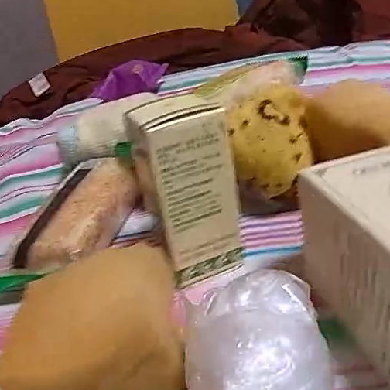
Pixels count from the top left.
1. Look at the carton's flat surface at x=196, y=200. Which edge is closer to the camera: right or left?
left
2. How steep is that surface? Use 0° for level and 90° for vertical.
88°
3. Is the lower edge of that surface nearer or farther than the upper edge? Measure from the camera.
farther
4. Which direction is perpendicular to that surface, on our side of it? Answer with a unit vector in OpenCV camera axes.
[0.35, 0.38, -0.86]
